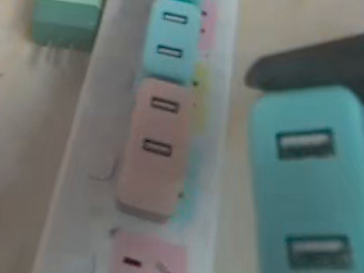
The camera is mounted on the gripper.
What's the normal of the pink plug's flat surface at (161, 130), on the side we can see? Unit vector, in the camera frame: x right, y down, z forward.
(0.14, -0.40, -0.90)
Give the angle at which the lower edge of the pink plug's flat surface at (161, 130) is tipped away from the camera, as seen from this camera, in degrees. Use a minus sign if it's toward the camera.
-24
